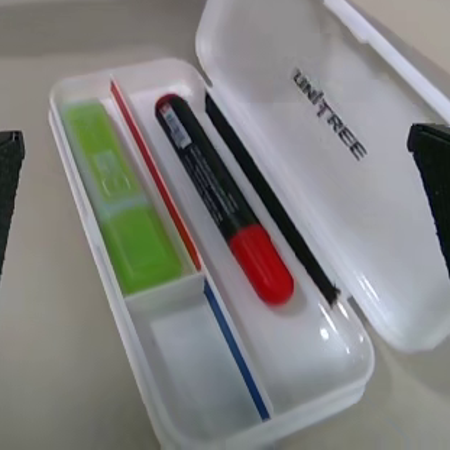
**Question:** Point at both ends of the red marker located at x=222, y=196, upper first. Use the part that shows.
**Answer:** x=162, y=97 and x=286, y=302

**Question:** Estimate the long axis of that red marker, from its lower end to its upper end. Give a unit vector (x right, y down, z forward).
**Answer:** (-0.45, -0.76, 0.48)

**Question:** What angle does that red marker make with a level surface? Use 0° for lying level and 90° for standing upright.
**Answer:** 1°

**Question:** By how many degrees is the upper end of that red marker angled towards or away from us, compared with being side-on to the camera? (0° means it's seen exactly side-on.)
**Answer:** 32° away from us

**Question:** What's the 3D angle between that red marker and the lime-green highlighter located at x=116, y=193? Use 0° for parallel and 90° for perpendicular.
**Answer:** 3°

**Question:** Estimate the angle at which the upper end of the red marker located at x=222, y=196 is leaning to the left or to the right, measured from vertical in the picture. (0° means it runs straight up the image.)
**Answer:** 31° to the left

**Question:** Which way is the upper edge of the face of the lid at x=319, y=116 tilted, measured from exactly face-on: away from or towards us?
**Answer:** towards us

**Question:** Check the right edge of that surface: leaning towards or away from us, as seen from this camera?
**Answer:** towards us

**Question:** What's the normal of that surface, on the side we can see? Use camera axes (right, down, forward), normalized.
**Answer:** (-0.86, 0.18, -0.48)

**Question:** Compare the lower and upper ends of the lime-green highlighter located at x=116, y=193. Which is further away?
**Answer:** the upper end

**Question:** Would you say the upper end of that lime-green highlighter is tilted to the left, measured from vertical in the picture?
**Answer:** yes

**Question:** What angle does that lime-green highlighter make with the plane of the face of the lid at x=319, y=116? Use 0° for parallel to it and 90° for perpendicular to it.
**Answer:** 1°

